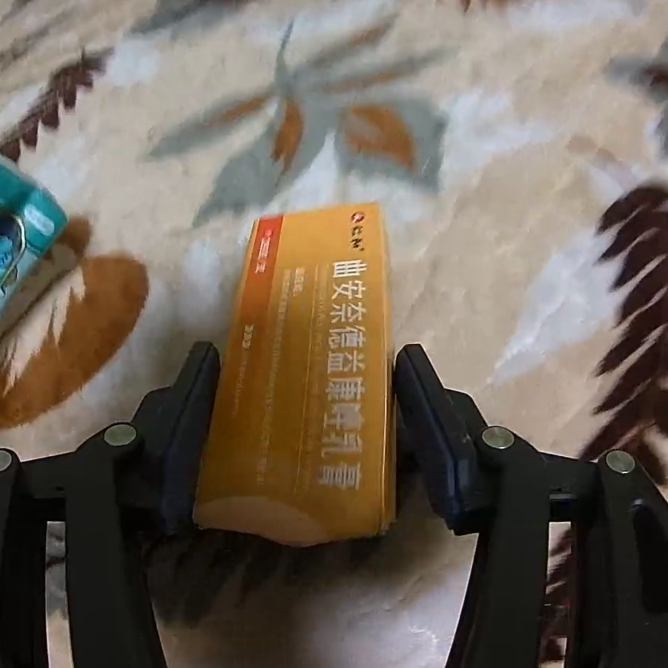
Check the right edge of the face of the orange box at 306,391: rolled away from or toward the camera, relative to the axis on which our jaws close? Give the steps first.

Normal (right, down, forward): [-0.17, -0.53, -0.83]
Line between the fingertips: [1.00, -0.01, 0.07]
Result: Toward the camera

